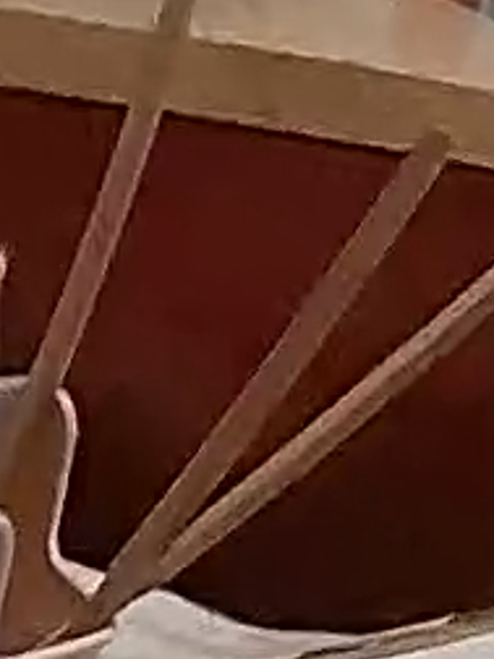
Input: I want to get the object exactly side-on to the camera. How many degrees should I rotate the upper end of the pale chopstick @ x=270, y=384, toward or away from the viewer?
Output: turn it 1 deg toward the viewer
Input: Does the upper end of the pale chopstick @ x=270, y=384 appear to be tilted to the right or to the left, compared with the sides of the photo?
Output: right
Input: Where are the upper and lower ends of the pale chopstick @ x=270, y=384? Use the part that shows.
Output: x=442, y=131 and x=82, y=626
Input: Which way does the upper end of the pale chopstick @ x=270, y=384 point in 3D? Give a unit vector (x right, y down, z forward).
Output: [0.60, -0.80, 0.03]
